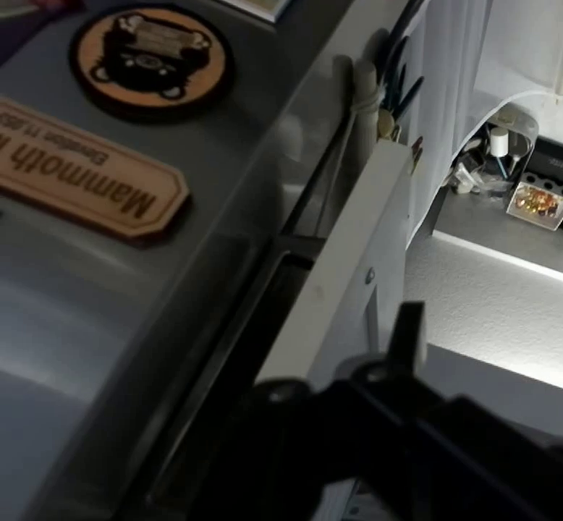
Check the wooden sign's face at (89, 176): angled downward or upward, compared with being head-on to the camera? up
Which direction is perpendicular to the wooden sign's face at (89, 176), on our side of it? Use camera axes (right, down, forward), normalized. x=-0.04, y=-0.41, z=-0.91
